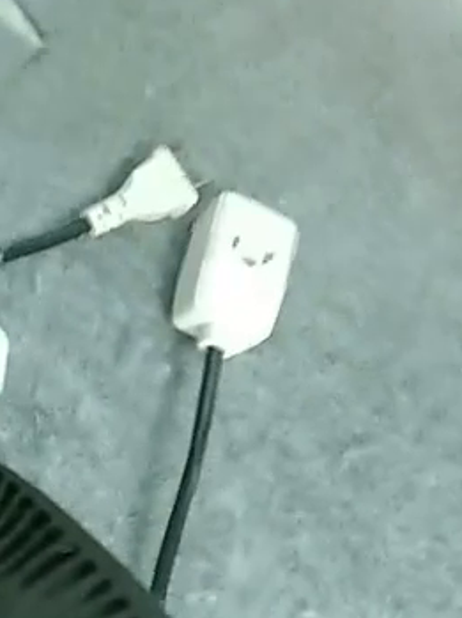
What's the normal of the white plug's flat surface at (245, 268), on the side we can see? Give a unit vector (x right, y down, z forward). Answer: x=0.53, y=-0.34, z=-0.78
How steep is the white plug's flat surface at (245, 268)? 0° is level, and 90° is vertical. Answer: 1°.
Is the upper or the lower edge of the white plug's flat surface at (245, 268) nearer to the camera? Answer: Lower.
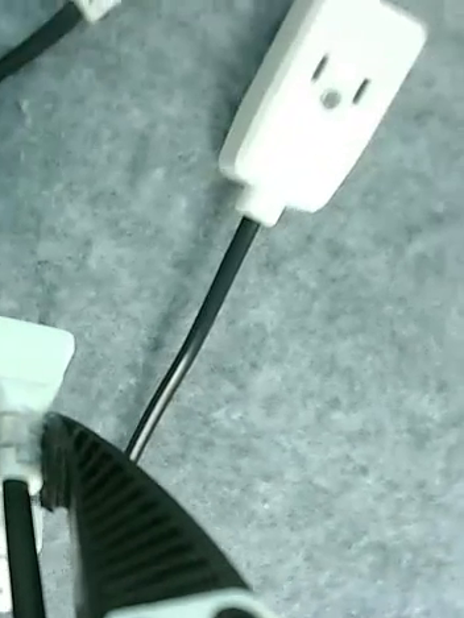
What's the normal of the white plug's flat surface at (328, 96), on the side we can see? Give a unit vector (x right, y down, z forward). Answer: x=0.29, y=0.28, z=-0.92
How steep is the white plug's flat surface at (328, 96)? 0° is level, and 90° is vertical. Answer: 1°.
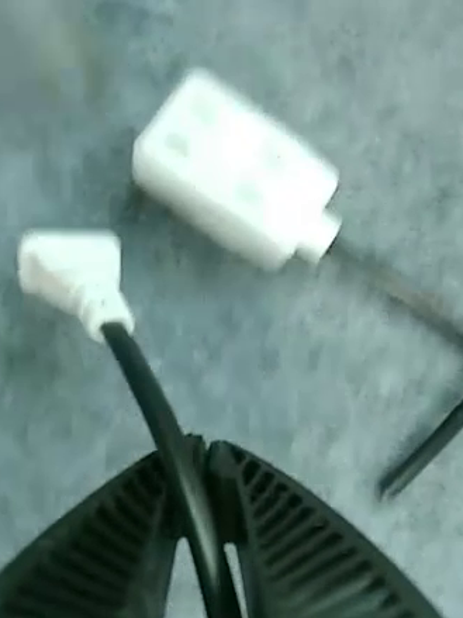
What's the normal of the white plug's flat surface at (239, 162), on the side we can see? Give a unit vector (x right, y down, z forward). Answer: x=0.14, y=-0.17, z=-0.97
